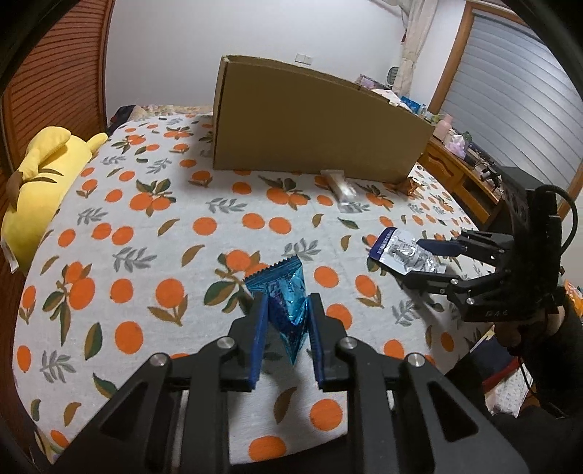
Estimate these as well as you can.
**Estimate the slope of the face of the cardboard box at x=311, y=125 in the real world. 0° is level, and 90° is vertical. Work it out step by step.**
Normal (right, down, forward): (0.27, 0.77, -0.57)
Up: (0.26, -0.67, -0.69)
Result: 87°

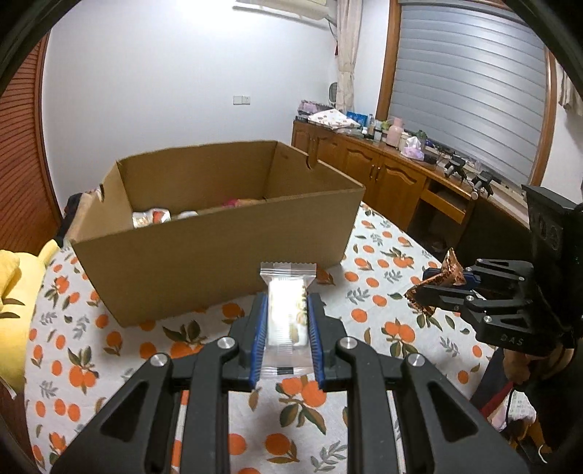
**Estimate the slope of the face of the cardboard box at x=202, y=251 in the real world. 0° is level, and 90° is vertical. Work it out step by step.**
Normal (right, down, forward): (0.49, 0.60, -0.64)
Up: (0.13, -0.81, -0.57)
Result: 87°

